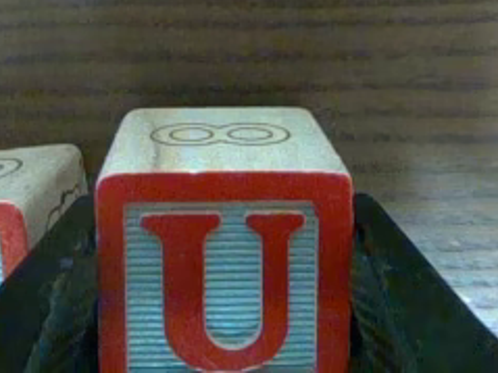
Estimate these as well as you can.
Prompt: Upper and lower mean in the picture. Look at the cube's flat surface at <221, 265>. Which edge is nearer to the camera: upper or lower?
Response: The upper edge.

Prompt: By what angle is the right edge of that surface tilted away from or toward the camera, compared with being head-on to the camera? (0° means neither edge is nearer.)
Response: 1° away from the camera.

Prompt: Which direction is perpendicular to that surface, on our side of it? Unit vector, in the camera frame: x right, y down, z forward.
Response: [0.05, 0.34, -0.94]

